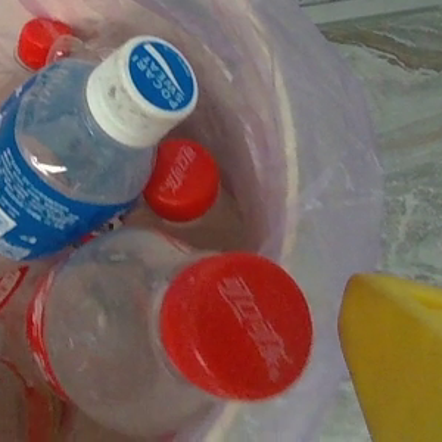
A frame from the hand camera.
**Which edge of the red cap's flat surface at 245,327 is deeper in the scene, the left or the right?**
Right

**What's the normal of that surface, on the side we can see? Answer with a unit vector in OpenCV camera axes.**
[0.34, -0.24, -0.91]

